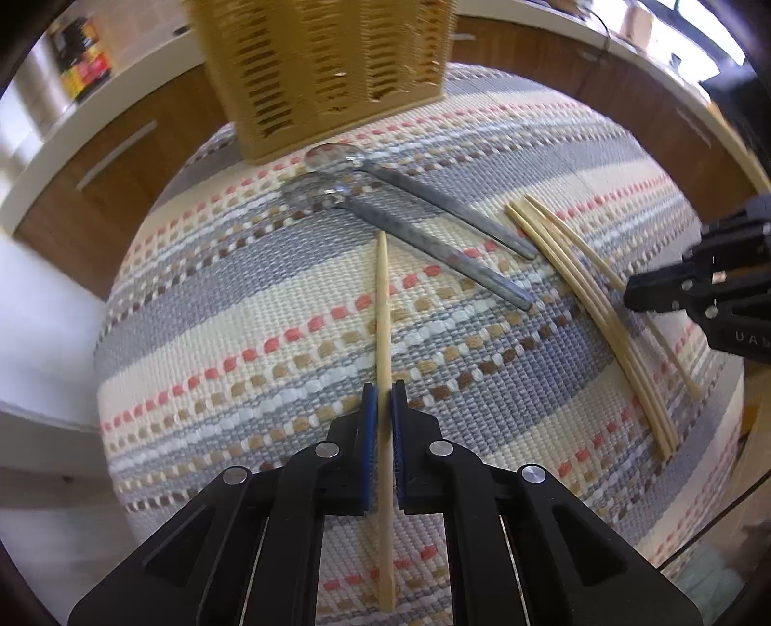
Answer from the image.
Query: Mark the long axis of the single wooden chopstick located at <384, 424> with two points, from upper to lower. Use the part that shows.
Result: <382, 230> and <386, 611>
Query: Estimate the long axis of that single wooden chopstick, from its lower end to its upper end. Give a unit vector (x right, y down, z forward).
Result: (-0.01, -0.94, 0.34)
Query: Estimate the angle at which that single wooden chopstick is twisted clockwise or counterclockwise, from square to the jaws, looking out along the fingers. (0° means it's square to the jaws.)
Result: Counterclockwise by 1°.
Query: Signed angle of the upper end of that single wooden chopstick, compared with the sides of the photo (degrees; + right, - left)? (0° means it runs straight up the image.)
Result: -1
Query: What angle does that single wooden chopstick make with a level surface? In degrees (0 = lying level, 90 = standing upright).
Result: 0°.
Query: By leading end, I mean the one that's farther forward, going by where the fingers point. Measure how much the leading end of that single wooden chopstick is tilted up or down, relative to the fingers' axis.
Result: Up by 56°.
